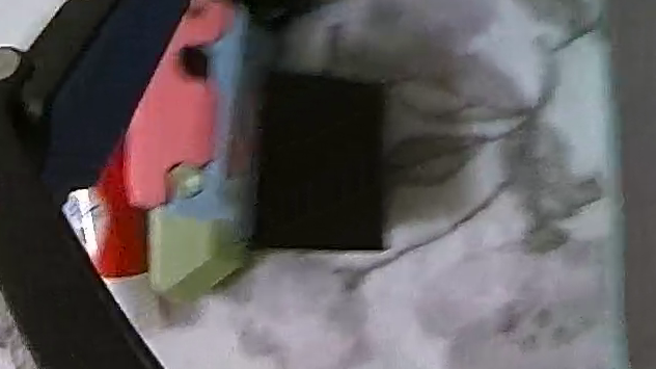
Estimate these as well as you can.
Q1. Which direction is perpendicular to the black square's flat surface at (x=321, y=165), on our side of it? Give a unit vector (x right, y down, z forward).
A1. [0.36, 0.07, -0.93]

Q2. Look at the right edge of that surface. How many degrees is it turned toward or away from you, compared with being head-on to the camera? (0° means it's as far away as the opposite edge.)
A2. 21° away

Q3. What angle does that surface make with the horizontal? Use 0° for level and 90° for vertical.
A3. 35°

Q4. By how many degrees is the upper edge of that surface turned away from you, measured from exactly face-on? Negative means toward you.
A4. -3

